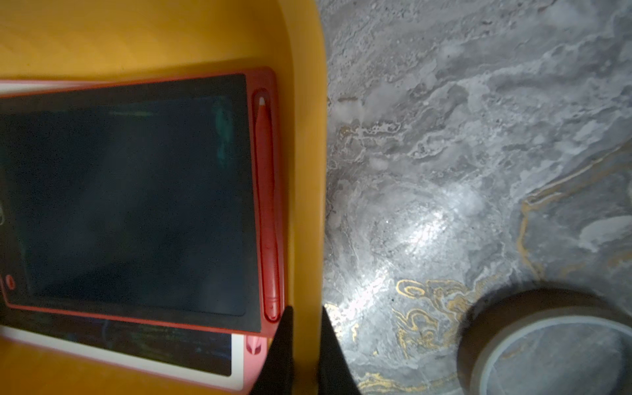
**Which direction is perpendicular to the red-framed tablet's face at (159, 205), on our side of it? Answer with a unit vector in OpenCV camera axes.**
x=-0.12, y=0.17, z=-0.98

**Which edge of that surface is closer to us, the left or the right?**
the right edge

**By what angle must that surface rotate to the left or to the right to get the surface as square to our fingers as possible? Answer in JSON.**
{"turn": "right", "degrees": 9}

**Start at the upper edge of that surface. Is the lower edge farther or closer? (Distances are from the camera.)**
farther

